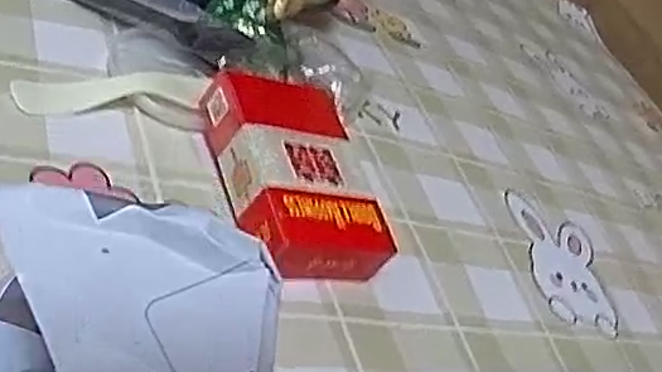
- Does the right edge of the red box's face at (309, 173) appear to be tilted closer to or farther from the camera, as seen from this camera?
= Farther.
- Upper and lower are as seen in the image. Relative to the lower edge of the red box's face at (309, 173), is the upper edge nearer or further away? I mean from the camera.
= Further away.
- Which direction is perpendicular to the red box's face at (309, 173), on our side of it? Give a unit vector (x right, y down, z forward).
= [0.56, -0.59, -0.58]
